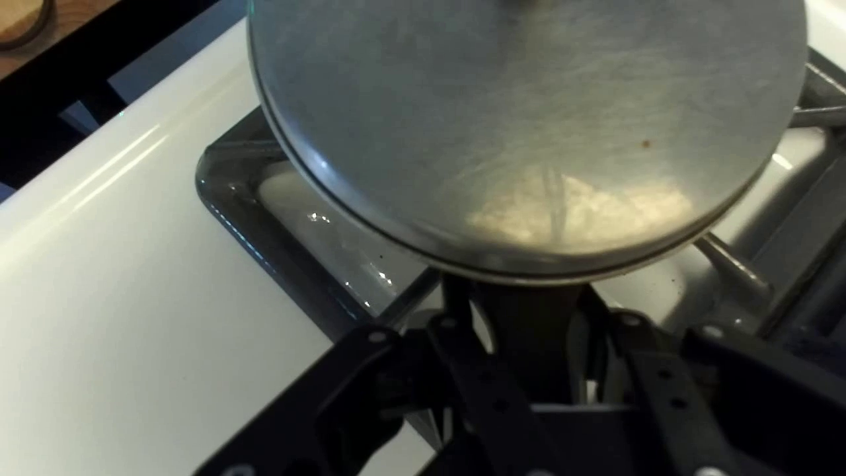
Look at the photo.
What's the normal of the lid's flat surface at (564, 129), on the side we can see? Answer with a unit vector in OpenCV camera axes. [0.04, -0.11, -0.99]
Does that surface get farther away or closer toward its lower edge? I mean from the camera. Closer.
